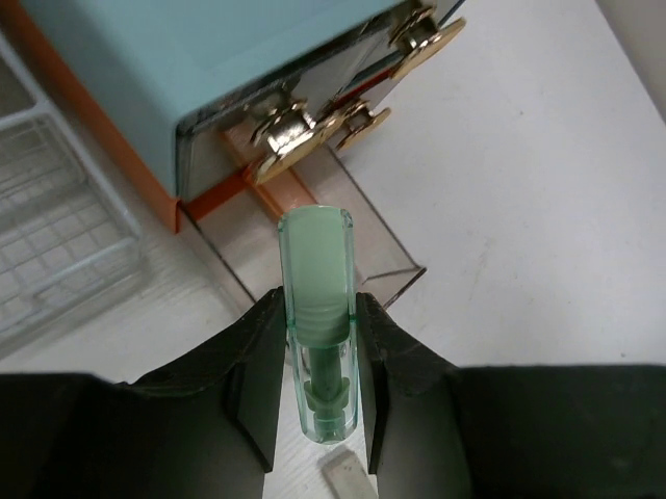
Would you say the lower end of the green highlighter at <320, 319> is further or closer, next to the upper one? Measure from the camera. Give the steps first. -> Ends: lower <329, 443>; upper <313, 205>
Axis, upper to lower (right, down, forward): [0.06, 1.00, 0.07]
Result: Further.
